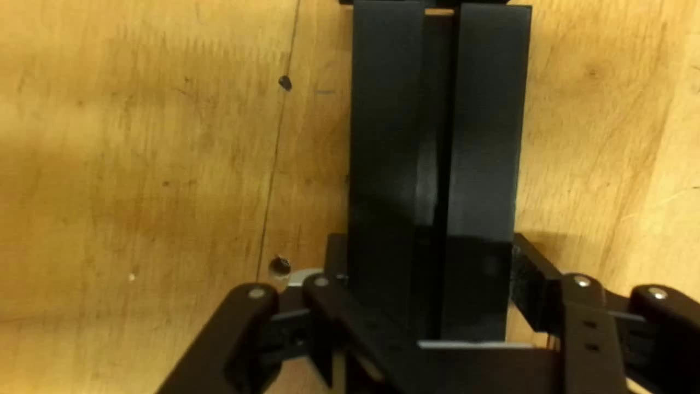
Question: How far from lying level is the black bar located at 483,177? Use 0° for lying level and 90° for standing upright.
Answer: 1°

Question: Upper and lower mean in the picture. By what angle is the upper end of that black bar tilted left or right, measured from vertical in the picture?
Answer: 4° right

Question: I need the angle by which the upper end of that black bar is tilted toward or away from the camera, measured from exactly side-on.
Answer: 5° toward the camera

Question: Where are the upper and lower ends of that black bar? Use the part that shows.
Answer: 496,1 and 471,342

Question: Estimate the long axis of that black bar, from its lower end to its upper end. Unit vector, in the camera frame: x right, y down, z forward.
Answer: x=0.03, y=-0.99, z=-0.13

